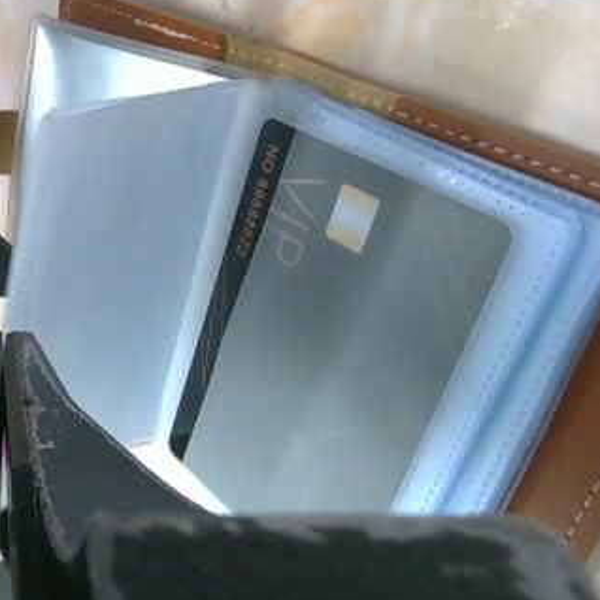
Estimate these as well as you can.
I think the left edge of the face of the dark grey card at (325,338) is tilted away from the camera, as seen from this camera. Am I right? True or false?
true

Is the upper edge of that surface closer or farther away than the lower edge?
closer

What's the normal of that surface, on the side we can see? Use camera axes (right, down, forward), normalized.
(-0.62, 0.15, -0.77)

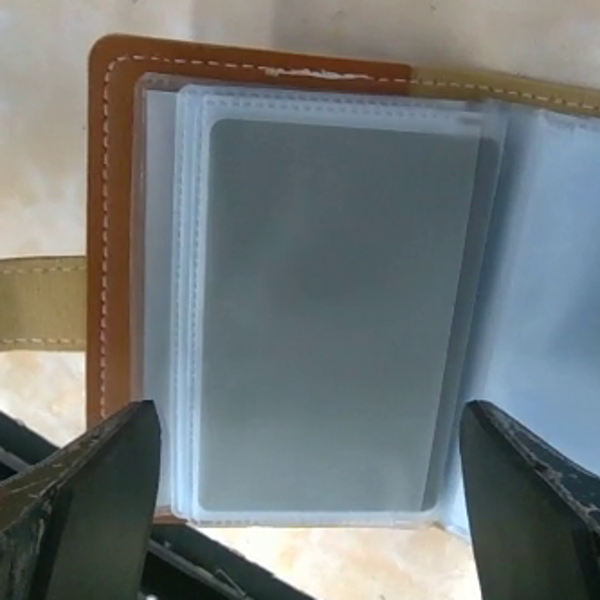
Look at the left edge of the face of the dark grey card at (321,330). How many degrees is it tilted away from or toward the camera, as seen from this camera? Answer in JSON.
{"direction": "toward", "degrees": 6}

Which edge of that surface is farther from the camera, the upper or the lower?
the lower edge

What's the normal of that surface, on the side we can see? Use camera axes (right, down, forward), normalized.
(0.07, 0.38, -0.92)

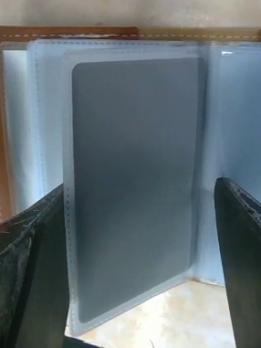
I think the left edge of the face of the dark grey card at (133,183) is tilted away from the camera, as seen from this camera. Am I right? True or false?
false

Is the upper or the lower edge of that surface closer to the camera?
the upper edge

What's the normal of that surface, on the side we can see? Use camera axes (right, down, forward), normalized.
(0.63, 0.29, -0.72)

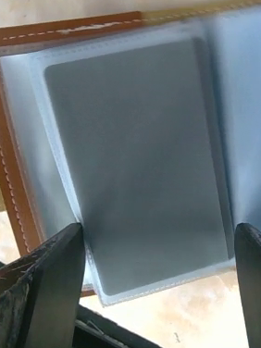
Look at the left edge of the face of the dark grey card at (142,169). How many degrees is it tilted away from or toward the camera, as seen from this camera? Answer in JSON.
{"direction": "toward", "degrees": 7}

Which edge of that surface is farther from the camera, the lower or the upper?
the lower edge

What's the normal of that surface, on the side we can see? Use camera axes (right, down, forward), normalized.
(0.08, 0.30, -0.95)

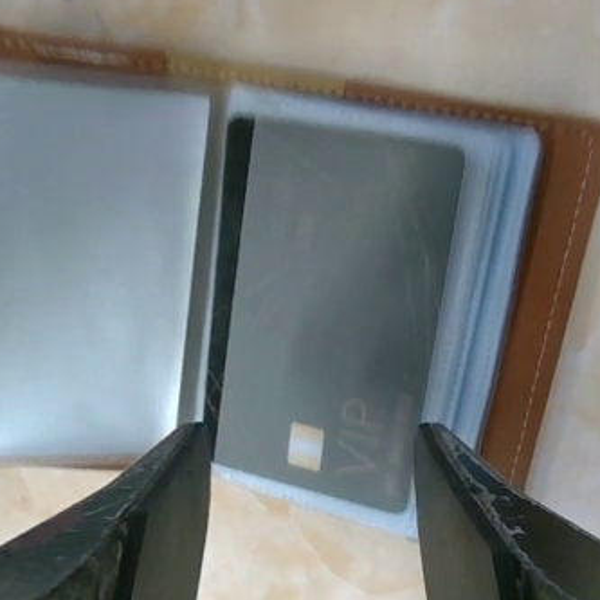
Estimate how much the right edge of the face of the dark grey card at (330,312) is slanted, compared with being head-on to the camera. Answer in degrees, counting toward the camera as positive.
19

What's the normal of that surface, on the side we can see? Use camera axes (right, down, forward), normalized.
(-0.36, 0.20, -0.91)

